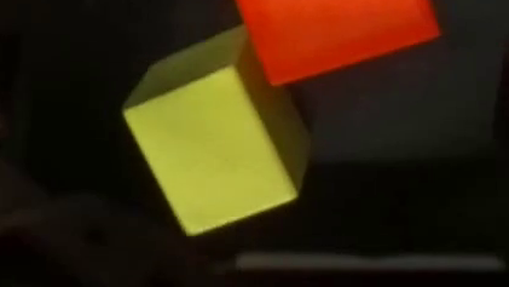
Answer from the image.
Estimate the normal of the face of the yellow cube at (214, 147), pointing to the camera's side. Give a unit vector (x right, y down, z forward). x=-0.04, y=0.44, z=-0.90
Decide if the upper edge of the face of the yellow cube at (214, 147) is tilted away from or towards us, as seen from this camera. Towards
